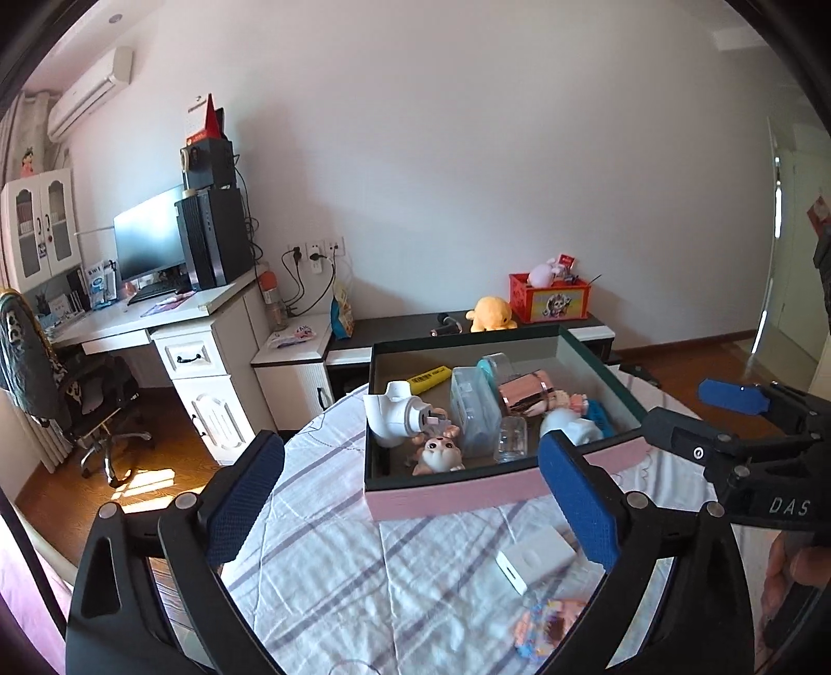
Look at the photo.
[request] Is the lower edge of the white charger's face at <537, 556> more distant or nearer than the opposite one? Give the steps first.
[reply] Normal (right, down, forward): [-0.05, -0.91, -0.41]
Result: nearer
